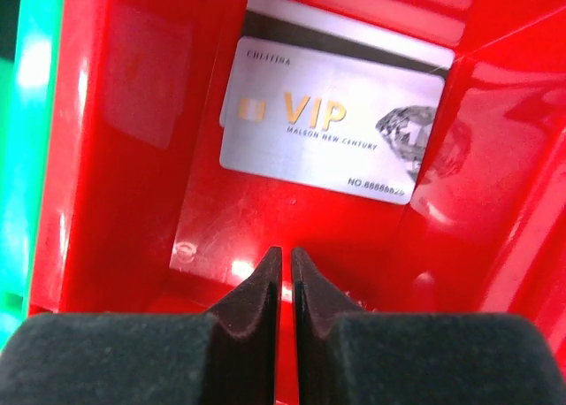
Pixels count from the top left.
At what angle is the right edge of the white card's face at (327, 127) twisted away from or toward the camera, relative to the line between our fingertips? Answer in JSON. {"direction": "toward", "degrees": 3}
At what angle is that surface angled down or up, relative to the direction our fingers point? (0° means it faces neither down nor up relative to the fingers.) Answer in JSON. {"direction": "up", "degrees": 36}
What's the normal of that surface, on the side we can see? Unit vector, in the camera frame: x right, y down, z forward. (-0.08, 0.22, -0.97)
